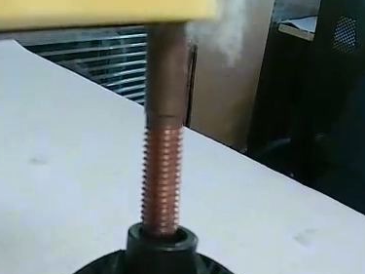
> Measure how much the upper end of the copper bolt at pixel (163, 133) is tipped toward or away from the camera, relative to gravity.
14 degrees away
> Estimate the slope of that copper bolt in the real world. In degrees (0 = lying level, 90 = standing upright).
74 degrees
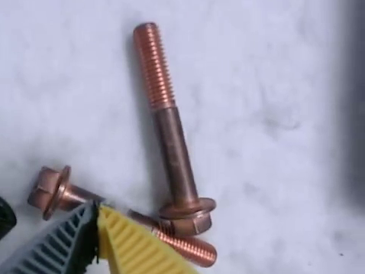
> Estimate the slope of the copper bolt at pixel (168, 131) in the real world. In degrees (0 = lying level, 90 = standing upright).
5 degrees
